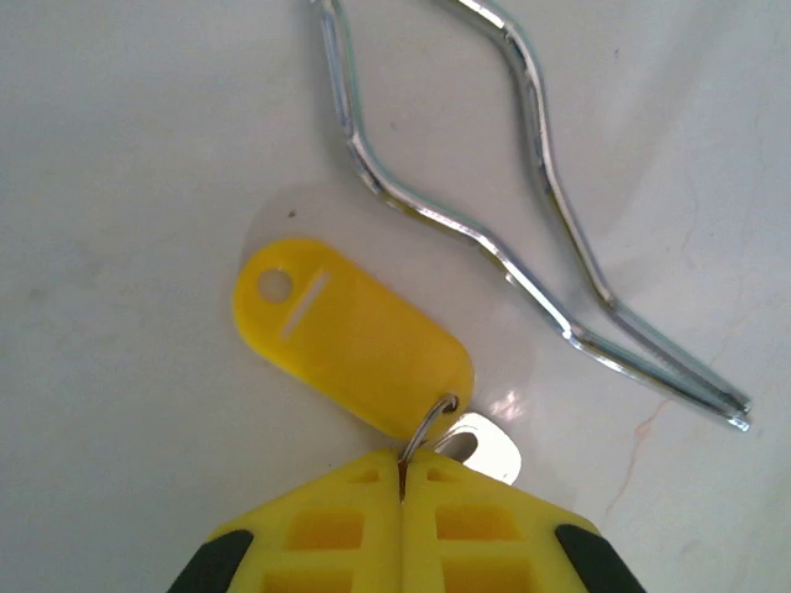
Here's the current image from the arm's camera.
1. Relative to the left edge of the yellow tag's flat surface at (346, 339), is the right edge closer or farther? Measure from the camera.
farther
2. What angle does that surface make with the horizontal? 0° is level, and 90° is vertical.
4°
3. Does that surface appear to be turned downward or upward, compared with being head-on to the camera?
downward
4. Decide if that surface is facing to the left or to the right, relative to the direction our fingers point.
to the right
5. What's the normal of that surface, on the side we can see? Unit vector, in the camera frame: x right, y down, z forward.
(0.29, 0.08, -0.95)
